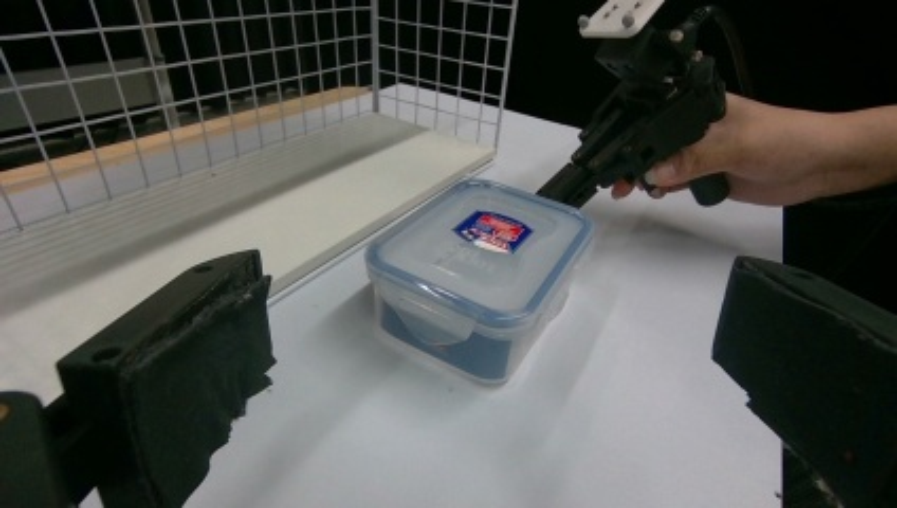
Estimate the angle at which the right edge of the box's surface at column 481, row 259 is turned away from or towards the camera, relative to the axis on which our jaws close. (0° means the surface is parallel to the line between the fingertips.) Away by 5°
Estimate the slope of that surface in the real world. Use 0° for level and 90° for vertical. 2°
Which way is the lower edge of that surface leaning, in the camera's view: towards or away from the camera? Towards
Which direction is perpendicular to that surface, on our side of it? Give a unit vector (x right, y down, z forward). (0.09, -0.81, -0.58)
